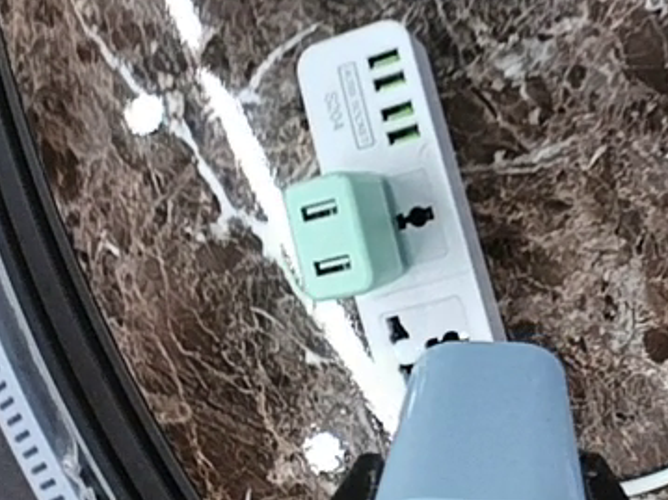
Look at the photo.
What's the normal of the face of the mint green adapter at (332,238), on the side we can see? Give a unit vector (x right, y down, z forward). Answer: x=-0.36, y=0.09, z=-0.93
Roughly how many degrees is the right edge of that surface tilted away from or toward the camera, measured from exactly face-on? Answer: 21 deg toward the camera
